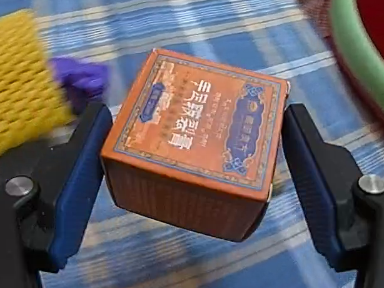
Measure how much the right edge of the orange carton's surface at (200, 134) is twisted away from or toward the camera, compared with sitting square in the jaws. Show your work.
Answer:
Normal (right, down, forward): [0.04, -0.47, -0.88]
Line between the fingertips: [1.00, 0.01, -0.01]
Result: 3° away from the camera
